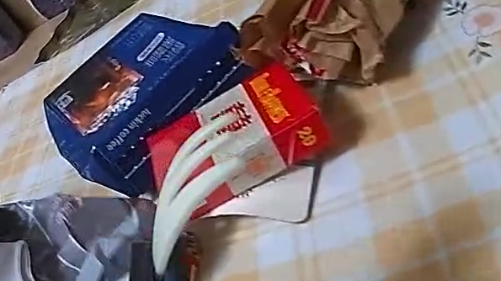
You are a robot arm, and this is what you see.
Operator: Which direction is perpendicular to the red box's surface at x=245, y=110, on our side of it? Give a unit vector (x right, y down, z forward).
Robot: x=-0.44, y=-0.65, z=-0.61
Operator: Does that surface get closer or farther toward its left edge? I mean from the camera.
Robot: farther
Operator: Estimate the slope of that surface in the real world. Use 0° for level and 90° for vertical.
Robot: 2 deg
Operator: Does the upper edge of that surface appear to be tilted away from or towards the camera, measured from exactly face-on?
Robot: away
